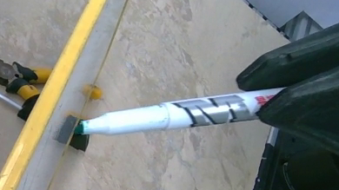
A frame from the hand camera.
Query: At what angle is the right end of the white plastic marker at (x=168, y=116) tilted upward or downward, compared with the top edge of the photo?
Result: Up by 8°.
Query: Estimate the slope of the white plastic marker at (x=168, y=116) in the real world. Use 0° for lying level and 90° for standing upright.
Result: 21°.
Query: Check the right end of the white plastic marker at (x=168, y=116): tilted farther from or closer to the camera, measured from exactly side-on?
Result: Farther.
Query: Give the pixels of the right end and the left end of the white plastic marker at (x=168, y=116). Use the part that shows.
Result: (x=282, y=101) and (x=74, y=129)
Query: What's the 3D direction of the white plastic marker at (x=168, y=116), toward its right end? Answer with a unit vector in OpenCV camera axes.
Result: x=0.90, y=-0.08, z=0.42
